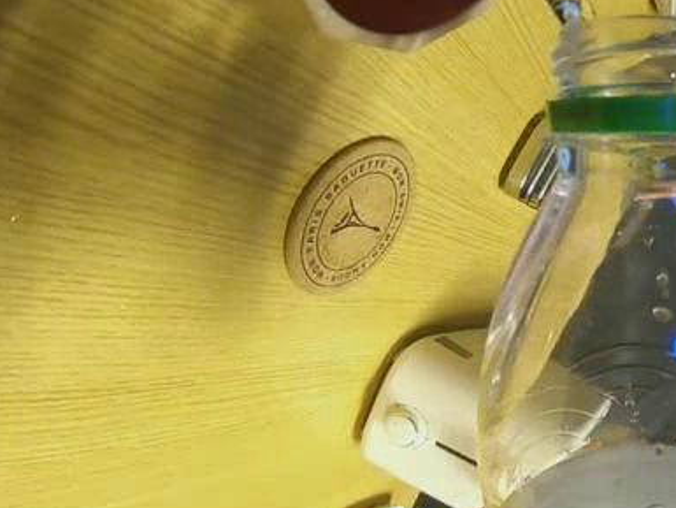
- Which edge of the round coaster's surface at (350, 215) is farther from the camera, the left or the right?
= Right
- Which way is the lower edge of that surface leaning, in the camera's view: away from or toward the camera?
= Away
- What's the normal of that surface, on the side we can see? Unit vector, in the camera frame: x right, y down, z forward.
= (0.73, 0.36, -0.58)
